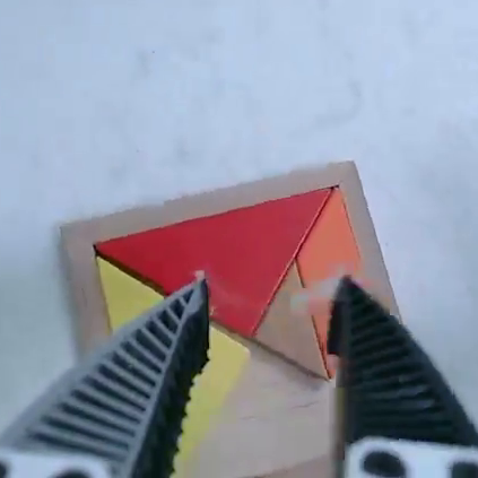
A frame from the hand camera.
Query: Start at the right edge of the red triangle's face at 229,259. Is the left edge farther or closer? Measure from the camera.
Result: Closer
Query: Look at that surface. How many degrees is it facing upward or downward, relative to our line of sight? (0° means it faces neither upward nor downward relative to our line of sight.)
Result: 2° up
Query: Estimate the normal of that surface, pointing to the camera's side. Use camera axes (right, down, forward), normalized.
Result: [0.18, -0.08, -0.98]
